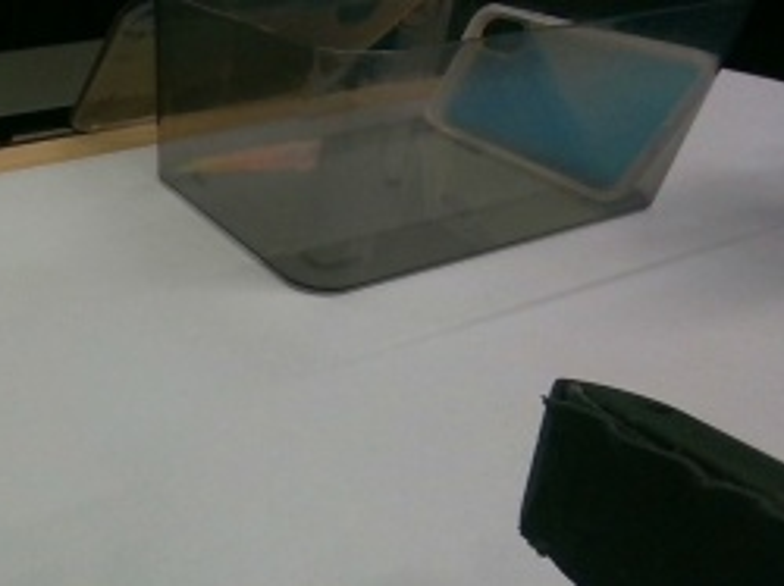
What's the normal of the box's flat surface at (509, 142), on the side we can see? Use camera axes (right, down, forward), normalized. x=0.63, y=0.49, z=-0.59
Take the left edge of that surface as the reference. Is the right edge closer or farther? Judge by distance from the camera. Farther
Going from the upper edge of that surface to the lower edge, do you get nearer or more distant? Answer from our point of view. More distant
